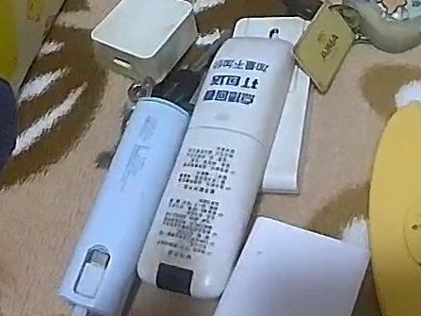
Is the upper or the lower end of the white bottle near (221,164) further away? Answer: The upper end
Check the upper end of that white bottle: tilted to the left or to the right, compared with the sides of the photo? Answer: To the right
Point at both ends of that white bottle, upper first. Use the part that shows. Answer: (260,32) and (180,294)
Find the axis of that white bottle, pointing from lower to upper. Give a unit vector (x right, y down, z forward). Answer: [0.28, -0.89, 0.35]
